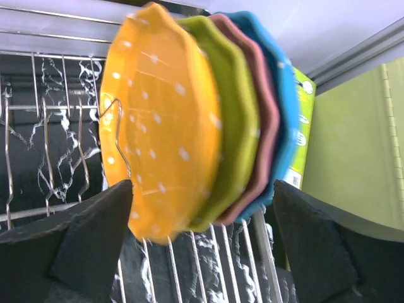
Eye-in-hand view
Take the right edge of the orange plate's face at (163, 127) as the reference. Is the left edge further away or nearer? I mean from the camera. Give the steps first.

Normal (right, down, forward): [-0.78, 0.06, -0.62]
Result: Further away.

